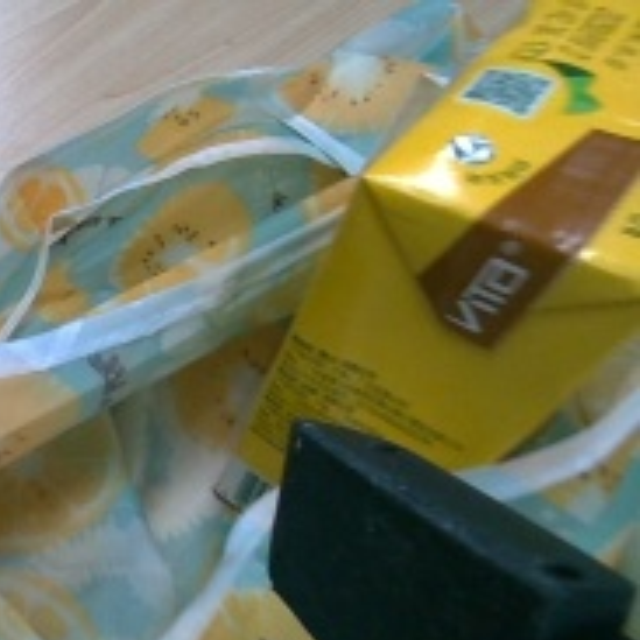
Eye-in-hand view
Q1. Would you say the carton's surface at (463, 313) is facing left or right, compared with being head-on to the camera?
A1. left

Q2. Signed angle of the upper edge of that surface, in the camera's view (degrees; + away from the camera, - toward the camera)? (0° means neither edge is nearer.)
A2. -32

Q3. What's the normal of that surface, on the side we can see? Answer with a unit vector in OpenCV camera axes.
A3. [-0.50, 0.50, -0.71]

